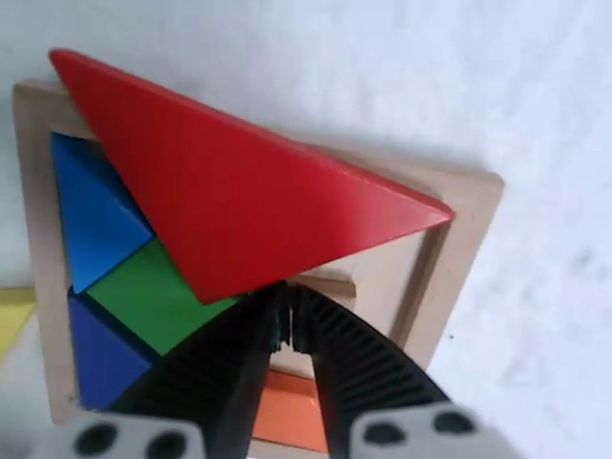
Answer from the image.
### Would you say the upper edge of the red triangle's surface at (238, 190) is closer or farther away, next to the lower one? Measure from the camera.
Closer

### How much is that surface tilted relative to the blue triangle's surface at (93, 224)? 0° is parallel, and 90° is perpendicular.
5 degrees

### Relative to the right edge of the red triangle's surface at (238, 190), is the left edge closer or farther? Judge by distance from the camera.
Farther

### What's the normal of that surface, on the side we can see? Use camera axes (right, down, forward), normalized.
[-0.18, 0.46, -0.87]

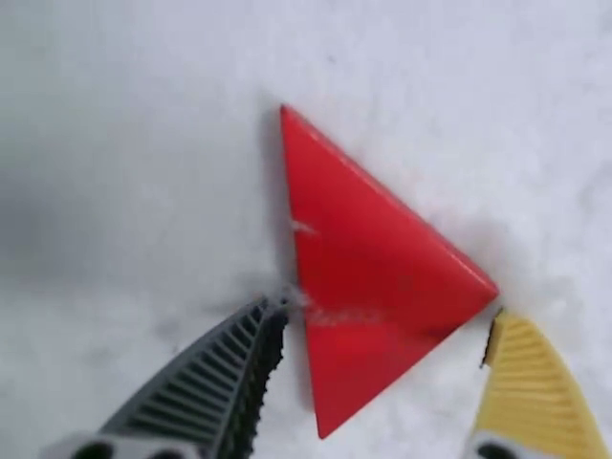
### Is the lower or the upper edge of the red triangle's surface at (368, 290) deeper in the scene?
Lower

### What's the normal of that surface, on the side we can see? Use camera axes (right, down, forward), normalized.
[-0.08, 0.34, -0.94]

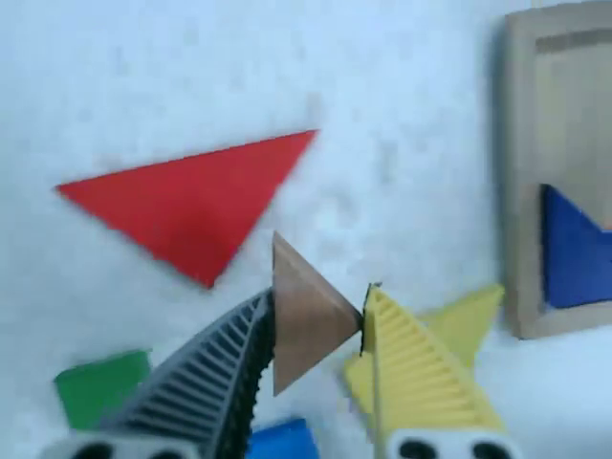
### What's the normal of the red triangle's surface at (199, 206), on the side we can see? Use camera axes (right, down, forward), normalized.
[-0.07, 0.15, -0.99]

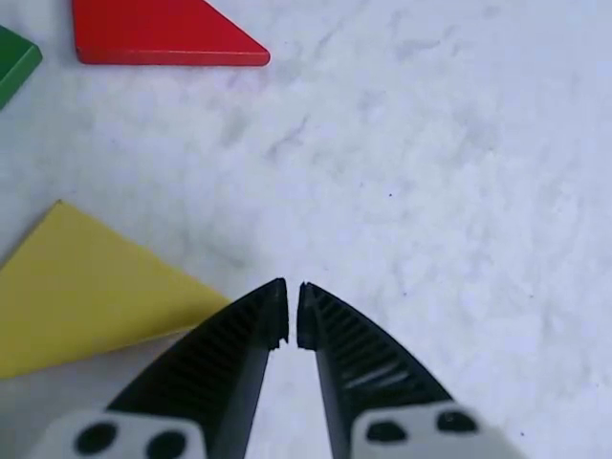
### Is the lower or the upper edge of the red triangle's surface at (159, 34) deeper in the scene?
Upper

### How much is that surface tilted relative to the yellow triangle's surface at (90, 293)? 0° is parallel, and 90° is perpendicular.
3 degrees

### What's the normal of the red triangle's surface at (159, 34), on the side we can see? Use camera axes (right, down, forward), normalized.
[0.26, -0.25, -0.93]

